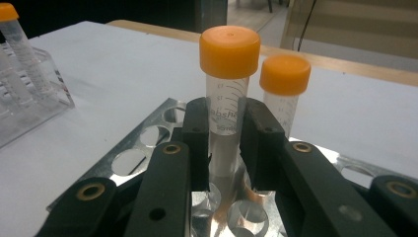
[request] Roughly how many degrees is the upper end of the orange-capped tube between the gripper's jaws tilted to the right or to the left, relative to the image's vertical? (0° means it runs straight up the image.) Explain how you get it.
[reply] Ends: upper (231, 26); lower (221, 176)
Result: right by 4°
